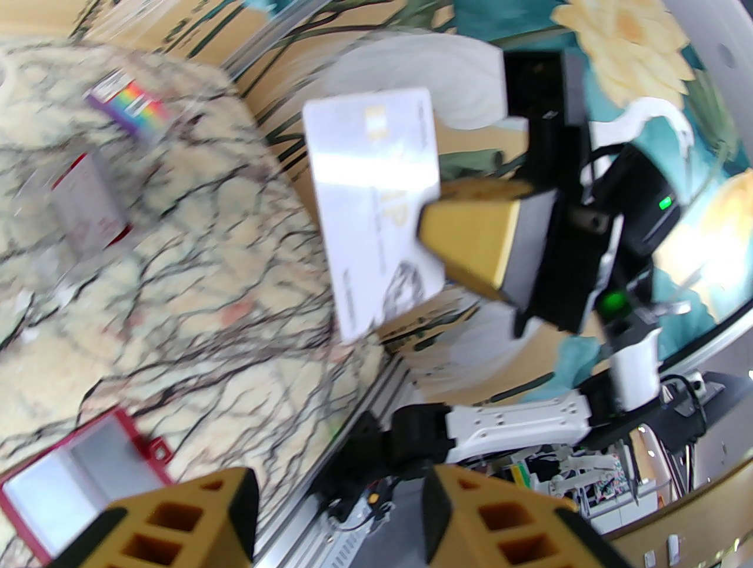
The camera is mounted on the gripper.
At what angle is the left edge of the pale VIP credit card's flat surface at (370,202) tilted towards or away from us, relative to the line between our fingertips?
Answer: Towards us by 30°.
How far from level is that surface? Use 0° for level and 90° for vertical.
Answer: 49°.
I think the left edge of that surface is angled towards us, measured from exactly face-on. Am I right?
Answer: Yes.
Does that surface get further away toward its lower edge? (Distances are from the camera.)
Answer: Yes.
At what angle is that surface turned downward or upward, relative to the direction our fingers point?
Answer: Upward by 7°.
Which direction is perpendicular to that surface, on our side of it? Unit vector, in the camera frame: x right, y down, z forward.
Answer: [0.61, 0.29, -0.74]
